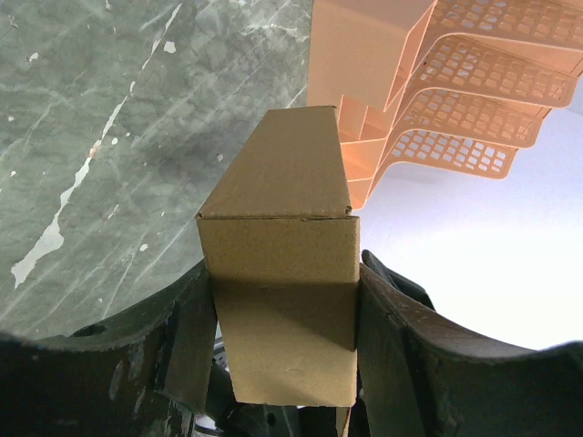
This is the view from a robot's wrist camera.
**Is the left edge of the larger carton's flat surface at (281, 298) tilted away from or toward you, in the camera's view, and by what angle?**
away by 8°

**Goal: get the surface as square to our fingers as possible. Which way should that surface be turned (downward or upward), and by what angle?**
turn it down by 21°

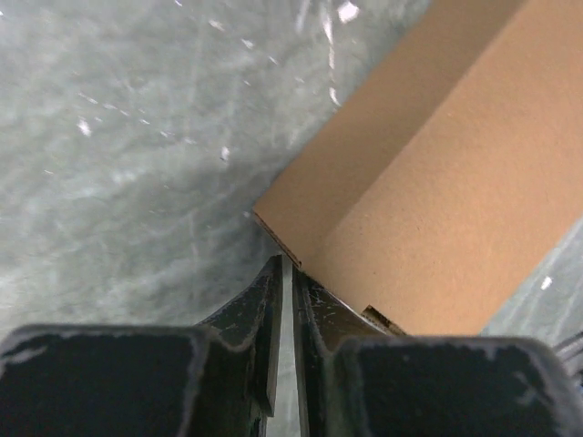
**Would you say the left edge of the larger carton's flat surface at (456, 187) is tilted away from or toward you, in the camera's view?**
toward

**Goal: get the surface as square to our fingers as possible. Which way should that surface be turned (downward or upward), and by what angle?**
turn it down by 39°

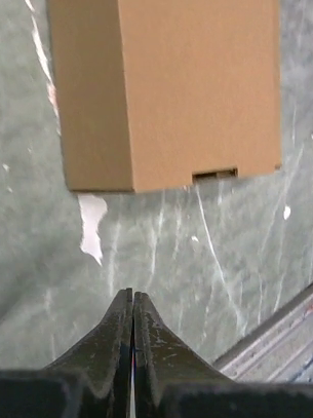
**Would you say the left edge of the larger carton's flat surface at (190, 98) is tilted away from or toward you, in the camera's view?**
toward

